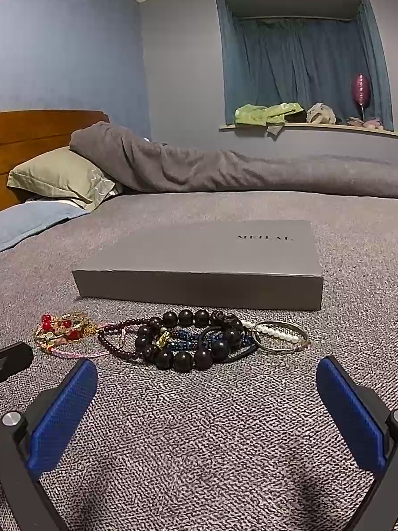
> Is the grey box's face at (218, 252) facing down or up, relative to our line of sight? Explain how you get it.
Normal (right, down, forward): [-0.13, -0.90, -0.41]
Result: up
